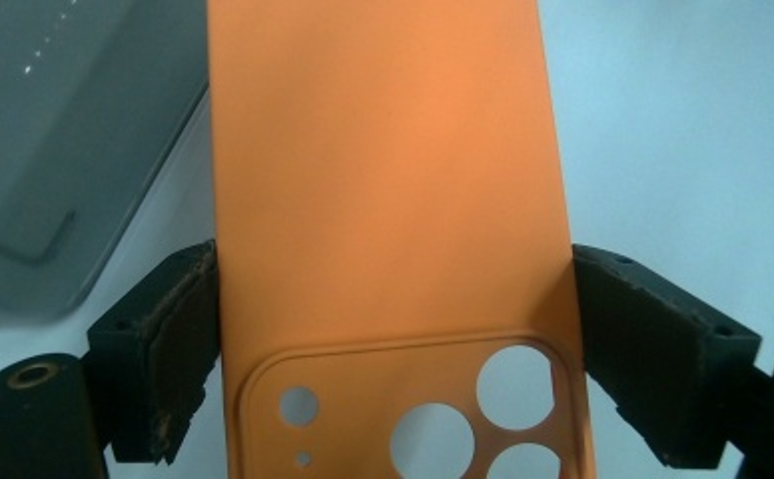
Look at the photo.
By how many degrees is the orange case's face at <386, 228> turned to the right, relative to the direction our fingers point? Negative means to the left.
-1
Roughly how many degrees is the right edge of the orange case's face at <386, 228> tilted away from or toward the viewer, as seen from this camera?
3° away
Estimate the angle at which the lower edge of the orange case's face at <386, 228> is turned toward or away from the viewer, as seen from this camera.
8° toward
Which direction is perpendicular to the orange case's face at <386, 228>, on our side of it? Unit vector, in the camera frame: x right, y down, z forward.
(0.06, -0.11, -0.99)
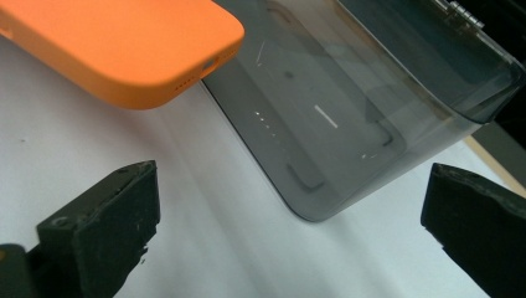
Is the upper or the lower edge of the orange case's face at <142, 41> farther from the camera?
upper
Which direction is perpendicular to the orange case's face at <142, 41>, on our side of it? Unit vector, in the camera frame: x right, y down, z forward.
(0.41, -0.57, -0.71)
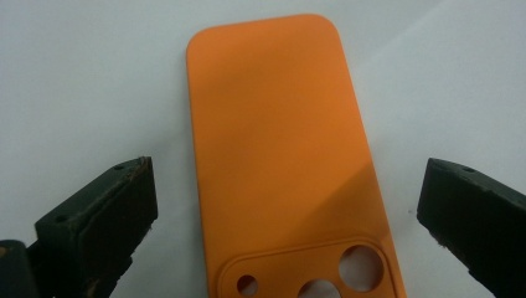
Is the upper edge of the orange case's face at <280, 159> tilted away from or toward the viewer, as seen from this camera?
away
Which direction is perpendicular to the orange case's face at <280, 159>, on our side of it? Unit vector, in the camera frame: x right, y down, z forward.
(-0.01, -0.23, -0.97)
